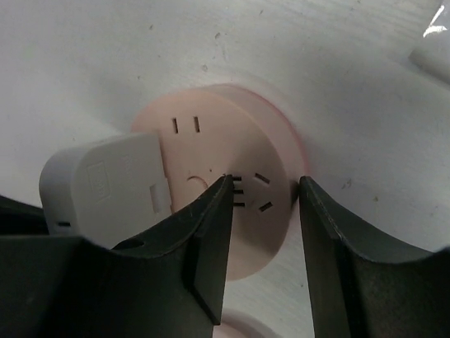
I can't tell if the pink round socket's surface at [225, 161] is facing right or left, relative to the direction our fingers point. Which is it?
left
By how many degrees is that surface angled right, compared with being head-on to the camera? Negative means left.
-31
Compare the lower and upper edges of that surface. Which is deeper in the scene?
the lower edge
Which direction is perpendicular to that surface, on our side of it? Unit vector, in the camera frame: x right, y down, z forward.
[-0.50, 0.28, -0.82]
